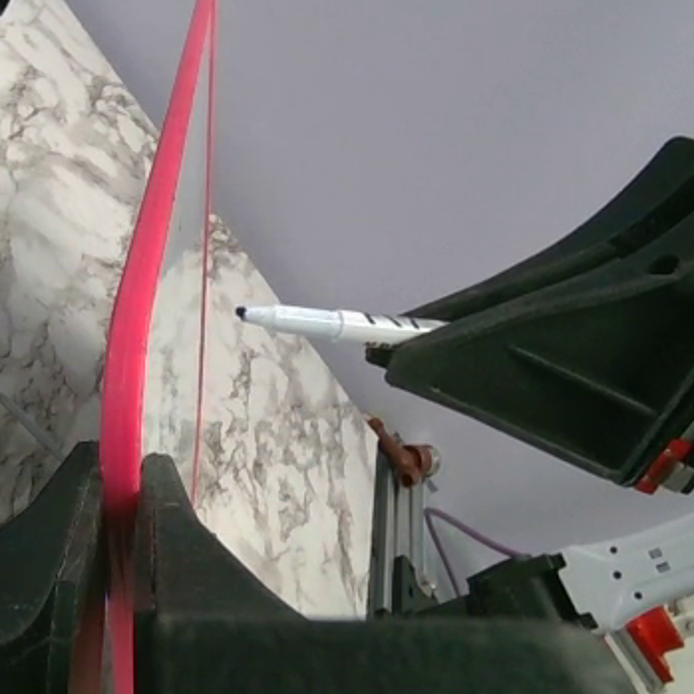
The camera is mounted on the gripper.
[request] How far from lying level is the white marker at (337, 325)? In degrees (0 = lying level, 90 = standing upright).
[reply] 41°
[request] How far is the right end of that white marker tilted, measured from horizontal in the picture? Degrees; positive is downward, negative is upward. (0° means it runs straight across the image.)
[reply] 5
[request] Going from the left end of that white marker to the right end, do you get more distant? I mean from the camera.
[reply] Yes
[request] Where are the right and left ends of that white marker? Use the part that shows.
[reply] (443, 335) and (237, 315)
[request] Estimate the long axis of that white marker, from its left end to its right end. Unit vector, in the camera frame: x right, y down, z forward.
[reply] [0.94, 0.09, 0.34]
